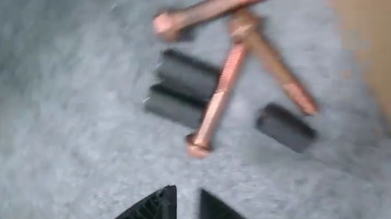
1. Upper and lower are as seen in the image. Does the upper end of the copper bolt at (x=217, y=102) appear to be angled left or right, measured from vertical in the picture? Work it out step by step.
Ends: upper (x=242, y=43); lower (x=195, y=157)
Result: right
